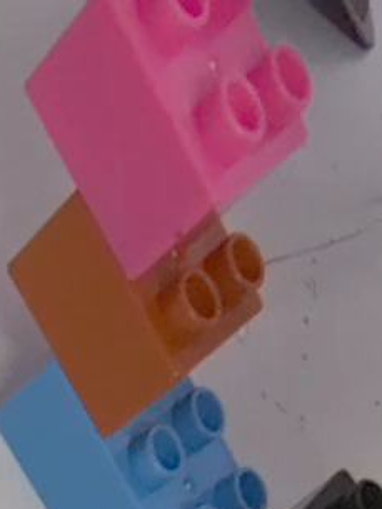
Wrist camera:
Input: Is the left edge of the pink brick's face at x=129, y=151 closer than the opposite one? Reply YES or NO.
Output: NO
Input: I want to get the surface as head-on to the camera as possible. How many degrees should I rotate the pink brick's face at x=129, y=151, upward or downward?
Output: turn it 7° upward
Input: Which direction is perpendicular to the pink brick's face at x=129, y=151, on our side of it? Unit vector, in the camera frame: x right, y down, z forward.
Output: x=-0.51, y=0.15, z=-0.85
